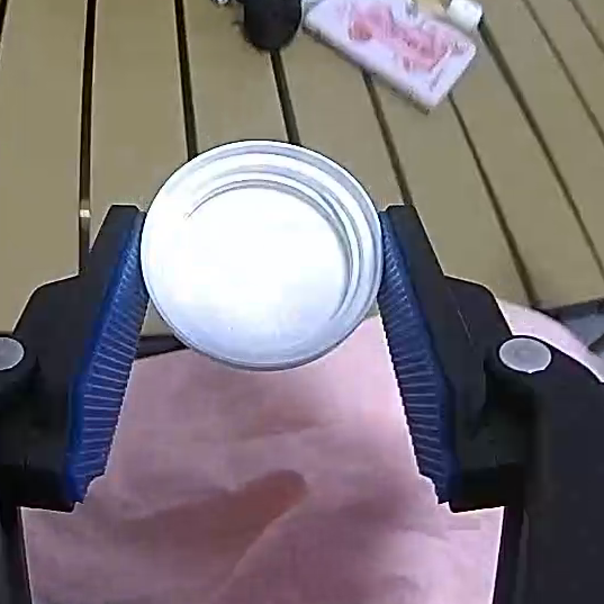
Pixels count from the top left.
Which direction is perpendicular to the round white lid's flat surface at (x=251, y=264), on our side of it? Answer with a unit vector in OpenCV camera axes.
x=0.25, y=-0.05, z=-0.97

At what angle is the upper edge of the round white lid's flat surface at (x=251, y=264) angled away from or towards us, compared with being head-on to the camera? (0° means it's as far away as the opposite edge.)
Away by 6°

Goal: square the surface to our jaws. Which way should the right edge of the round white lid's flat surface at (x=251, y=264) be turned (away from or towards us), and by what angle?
Turn it towards us by 10°

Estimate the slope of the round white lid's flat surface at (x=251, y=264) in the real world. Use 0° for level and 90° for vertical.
23°

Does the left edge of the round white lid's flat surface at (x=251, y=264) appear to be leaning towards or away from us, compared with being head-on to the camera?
Towards

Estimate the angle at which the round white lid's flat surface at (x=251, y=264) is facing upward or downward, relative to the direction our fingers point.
Up by 39°

